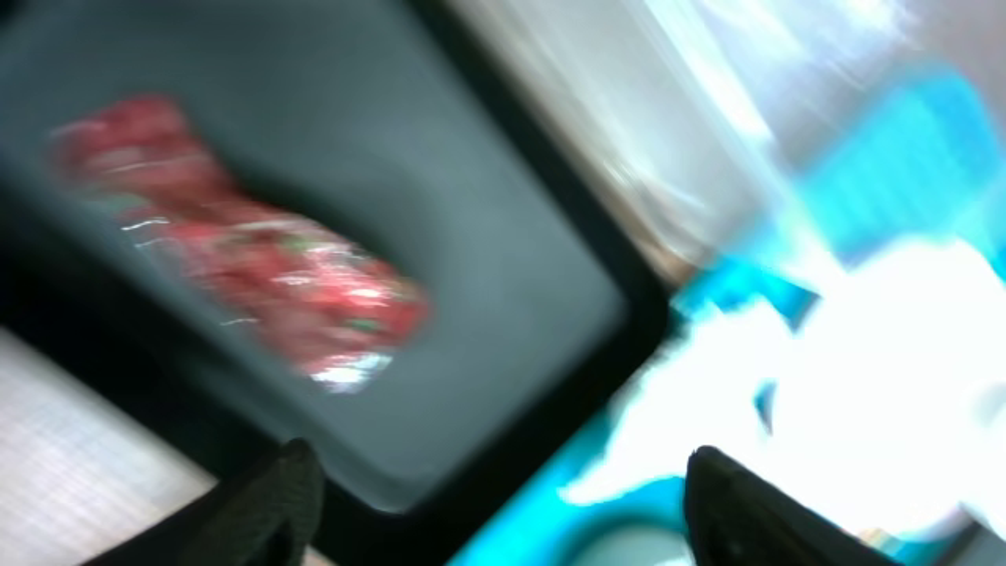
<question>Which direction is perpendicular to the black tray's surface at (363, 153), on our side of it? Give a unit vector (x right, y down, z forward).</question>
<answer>(0.28, 0.22, -0.94)</answer>
